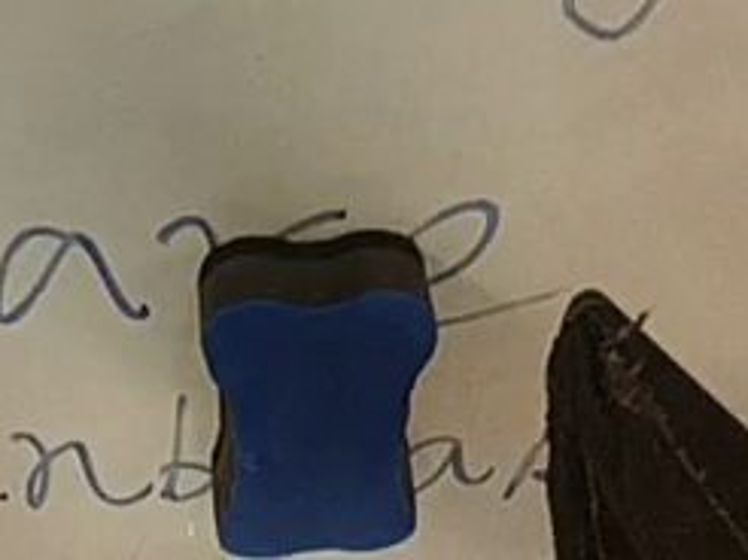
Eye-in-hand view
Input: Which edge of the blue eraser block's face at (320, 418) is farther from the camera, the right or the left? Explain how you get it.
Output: Normal (right, down, forward): [0.16, 0.62, -0.77]
Result: The right edge.
